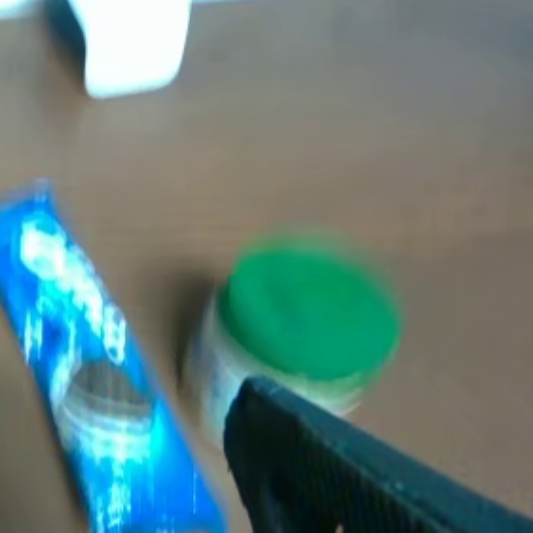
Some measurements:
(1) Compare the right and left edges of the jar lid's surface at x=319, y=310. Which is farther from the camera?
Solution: the right edge
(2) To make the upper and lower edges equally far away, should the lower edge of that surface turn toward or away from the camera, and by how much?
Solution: turn it 38 degrees away from the camera
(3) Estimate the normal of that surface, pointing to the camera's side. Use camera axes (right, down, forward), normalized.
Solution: [0.31, -0.62, -0.72]
